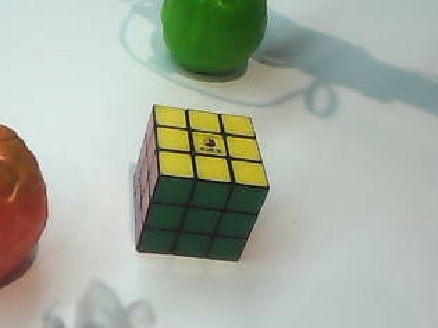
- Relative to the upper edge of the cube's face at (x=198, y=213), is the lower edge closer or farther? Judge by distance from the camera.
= Farther.
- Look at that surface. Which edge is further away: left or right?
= The right edge.
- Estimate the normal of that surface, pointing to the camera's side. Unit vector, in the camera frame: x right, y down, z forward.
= (0.15, 0.66, -0.73)
